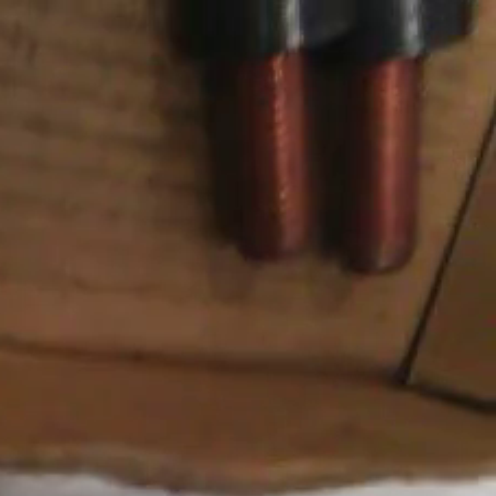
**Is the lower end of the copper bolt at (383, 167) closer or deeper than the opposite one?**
Deeper.

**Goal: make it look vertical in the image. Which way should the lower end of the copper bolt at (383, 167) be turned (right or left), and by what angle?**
0°.

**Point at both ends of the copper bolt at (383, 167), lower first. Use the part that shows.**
(382, 270) and (384, 59)

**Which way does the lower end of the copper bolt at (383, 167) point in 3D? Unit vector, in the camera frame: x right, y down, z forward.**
x=0.08, y=0.94, z=0.32

